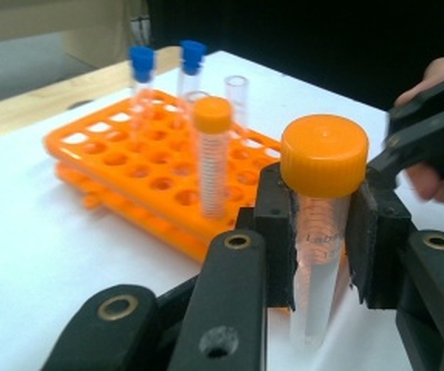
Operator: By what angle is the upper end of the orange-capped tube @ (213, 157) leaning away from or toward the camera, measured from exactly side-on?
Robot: toward the camera by 45 deg
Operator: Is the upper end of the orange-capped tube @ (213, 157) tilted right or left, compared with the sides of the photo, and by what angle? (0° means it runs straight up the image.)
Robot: 0 deg
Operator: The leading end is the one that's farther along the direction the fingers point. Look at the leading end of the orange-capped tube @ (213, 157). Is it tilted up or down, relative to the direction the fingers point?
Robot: down
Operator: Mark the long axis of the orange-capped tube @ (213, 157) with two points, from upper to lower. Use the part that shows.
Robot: (213, 96) and (213, 217)
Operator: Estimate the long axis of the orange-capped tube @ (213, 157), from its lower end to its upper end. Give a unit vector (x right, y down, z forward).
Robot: [0.02, -0.67, -0.74]
